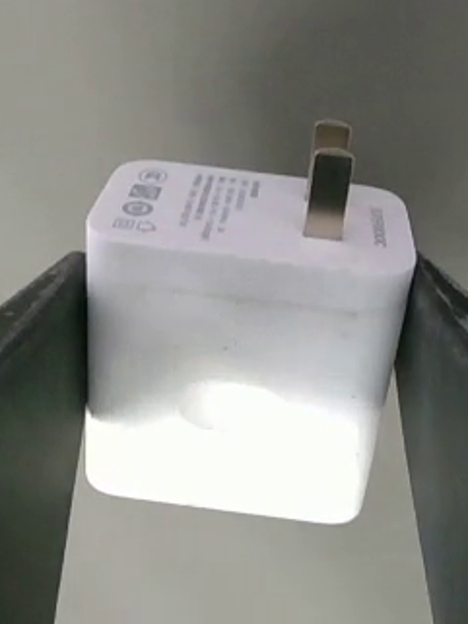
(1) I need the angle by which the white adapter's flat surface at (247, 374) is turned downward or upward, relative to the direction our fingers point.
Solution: 26 degrees upward.
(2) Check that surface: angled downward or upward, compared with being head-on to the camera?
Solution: Downward.
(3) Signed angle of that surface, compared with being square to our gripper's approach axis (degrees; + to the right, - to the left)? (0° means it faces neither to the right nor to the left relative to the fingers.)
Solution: -5
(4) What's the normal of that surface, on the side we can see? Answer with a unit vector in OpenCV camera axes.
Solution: [-0.11, 0.58, -0.81]
